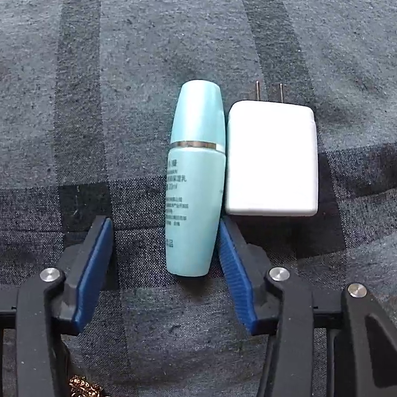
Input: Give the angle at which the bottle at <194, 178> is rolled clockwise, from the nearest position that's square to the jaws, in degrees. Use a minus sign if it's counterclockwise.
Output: 5
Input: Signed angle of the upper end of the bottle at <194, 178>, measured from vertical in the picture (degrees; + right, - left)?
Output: 4
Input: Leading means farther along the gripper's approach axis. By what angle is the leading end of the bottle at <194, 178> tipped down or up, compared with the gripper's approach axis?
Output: up by 63°
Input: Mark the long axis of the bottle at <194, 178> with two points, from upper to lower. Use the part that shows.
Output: <199, 80> and <186, 276>
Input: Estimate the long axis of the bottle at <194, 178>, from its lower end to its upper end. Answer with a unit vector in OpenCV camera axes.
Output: [0.07, -1.00, 0.05]
